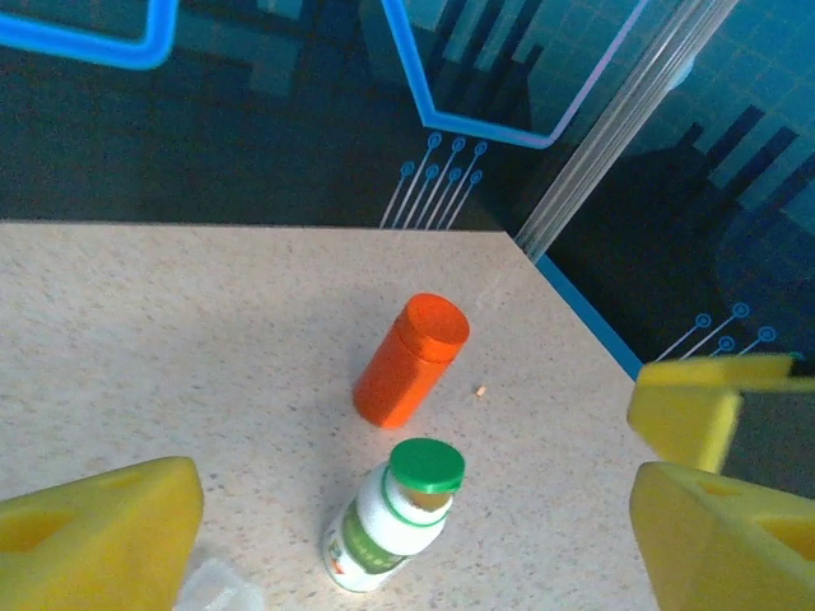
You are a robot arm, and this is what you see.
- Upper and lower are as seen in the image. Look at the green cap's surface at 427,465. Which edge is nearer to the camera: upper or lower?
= lower
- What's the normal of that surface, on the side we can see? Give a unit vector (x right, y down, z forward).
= [0.07, -0.94, -0.35]
